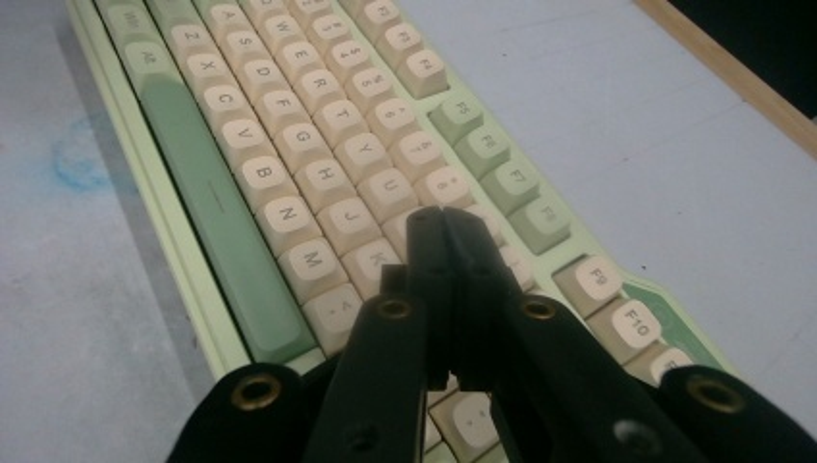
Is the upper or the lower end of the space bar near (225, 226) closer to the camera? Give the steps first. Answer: Ends: lower (289, 359); upper (154, 76)
Axis, upper to lower (right, down, forward): [0.52, 0.79, -0.33]
Result: the lower end
